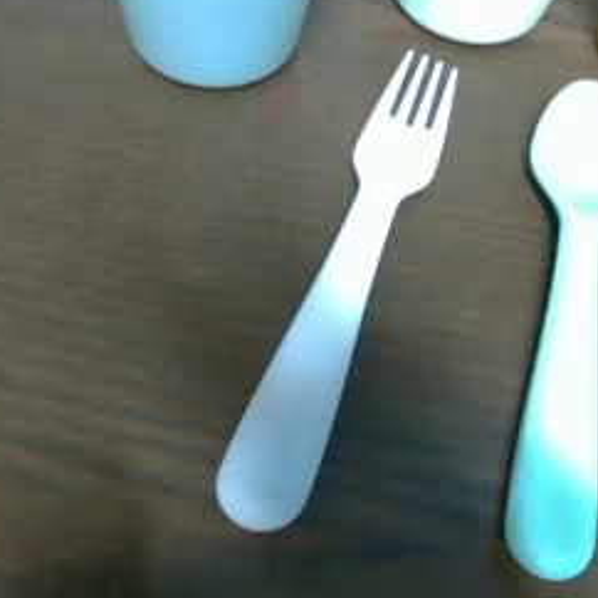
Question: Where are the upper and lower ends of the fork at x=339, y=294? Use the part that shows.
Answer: x=432, y=58 and x=247, y=529

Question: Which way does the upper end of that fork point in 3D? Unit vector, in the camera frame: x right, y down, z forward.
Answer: x=0.33, y=-0.79, z=0.52

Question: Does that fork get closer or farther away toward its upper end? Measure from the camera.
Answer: farther away

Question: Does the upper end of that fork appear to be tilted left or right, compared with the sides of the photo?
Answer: right

